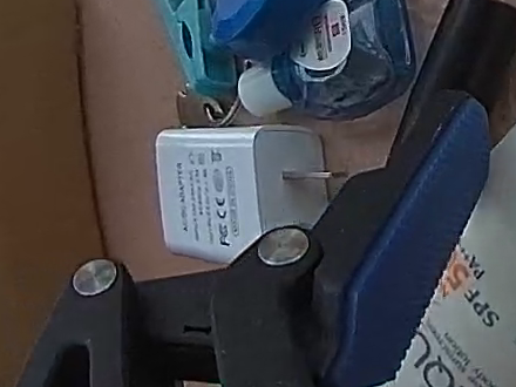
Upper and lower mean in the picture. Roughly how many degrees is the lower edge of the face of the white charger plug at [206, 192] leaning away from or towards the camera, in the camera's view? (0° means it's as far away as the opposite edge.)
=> away from the camera by 5°
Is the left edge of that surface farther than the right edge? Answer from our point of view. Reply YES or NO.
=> YES
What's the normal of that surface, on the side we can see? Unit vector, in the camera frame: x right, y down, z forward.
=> x=-0.77, y=0.06, z=-0.63
